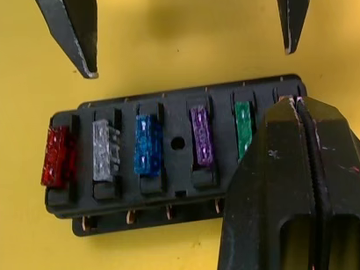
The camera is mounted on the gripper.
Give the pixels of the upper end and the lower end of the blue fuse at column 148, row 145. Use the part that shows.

column 150, row 115 and column 146, row 176

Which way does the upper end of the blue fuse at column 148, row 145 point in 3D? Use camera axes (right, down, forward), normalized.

(0.01, -0.96, 0.28)

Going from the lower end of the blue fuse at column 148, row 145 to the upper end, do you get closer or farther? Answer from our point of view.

Farther.

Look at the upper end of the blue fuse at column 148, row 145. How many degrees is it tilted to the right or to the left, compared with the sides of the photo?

To the right by 4°.

